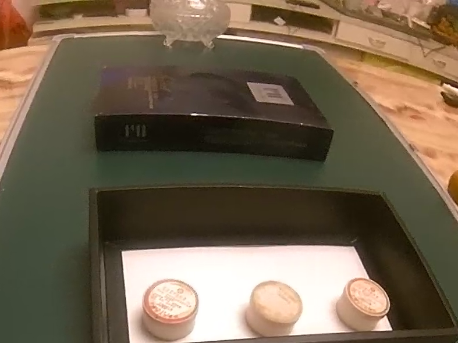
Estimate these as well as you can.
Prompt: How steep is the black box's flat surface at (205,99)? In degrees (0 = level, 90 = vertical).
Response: 1°

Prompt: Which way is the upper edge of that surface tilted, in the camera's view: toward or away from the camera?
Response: away

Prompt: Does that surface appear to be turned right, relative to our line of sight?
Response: yes

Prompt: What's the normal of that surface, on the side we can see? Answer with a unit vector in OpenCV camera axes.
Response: x=0.15, y=-0.82, z=-0.55

